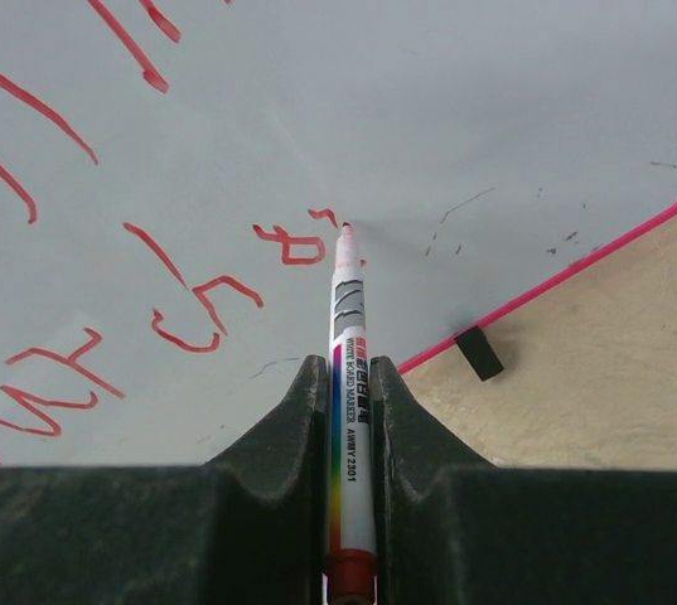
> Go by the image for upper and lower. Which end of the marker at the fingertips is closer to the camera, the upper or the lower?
Lower
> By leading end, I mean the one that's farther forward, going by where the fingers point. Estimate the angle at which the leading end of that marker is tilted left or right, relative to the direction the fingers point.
1 deg left
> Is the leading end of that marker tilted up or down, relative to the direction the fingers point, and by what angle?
15 deg down
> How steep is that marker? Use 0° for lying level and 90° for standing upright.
37 deg
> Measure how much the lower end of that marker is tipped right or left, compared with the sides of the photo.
1 deg right
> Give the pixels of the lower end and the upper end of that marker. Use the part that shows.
(353, 604) and (345, 222)
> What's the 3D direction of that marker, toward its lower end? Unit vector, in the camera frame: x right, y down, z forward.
[0.00, 0.52, -0.86]
